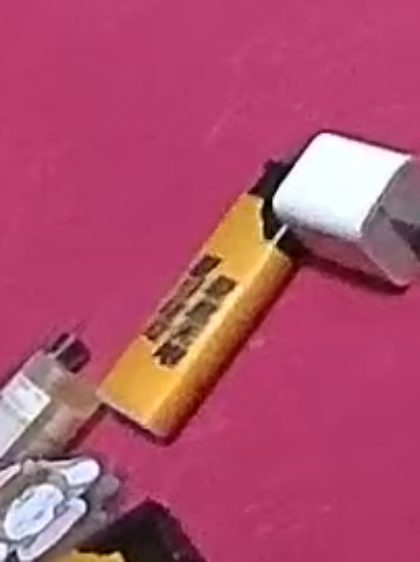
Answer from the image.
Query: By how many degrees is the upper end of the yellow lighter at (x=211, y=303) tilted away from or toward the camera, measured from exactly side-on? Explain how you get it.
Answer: Ends: upper (x=291, y=179); lower (x=130, y=425)
Axis, lower to upper (right, down, forward): x=0.53, y=-0.84, z=0.15
Result: away by 8 deg
